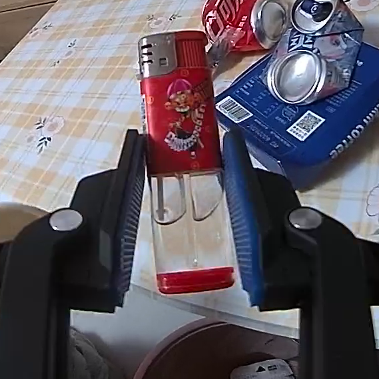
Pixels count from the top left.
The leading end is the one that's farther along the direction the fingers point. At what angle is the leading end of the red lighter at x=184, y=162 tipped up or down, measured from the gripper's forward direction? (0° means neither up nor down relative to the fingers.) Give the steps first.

Ends: upper x=172, y=32; lower x=196, y=291
Axis, lower to upper (right, down, forward): x=-0.09, y=-0.99, z=0.05
Fingers: x=-0.01, y=-0.58, z=0.82
Result: up by 52°

